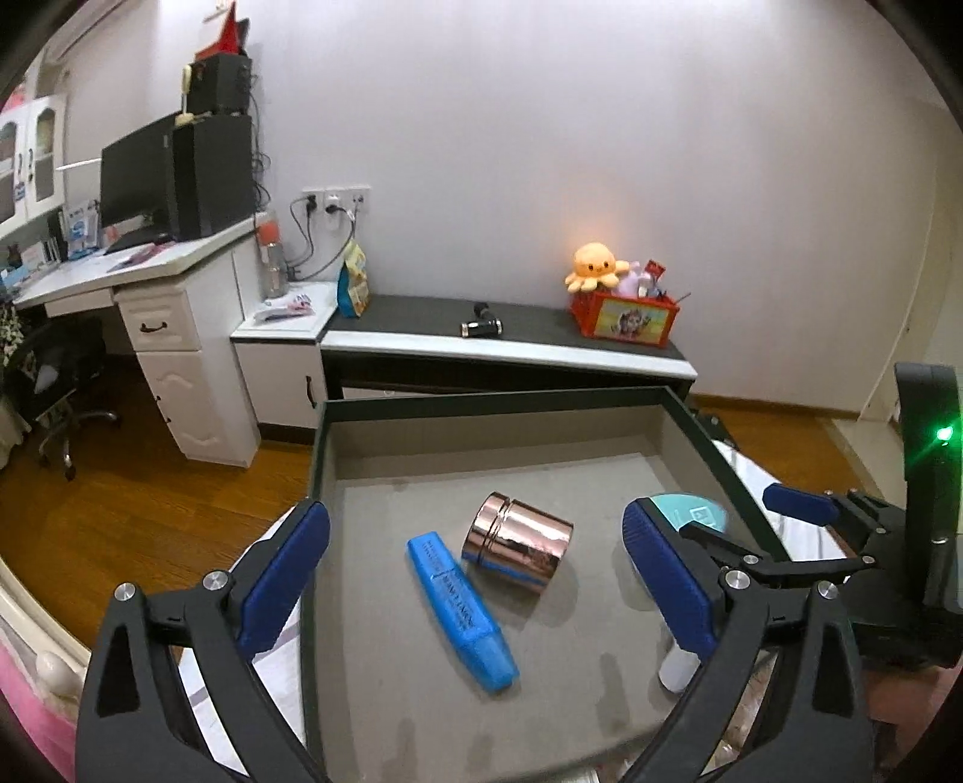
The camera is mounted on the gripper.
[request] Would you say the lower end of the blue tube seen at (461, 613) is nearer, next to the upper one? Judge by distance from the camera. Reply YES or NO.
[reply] YES
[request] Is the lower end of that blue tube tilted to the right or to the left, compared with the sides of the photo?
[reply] to the right
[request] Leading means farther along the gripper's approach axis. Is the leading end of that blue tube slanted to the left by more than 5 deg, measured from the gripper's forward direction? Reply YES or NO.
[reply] YES
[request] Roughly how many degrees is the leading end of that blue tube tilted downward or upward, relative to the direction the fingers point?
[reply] upward by 24 deg
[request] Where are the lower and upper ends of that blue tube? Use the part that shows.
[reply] (506, 687) and (419, 535)
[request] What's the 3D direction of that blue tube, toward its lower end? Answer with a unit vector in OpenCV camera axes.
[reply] (0.48, 0.56, -0.67)
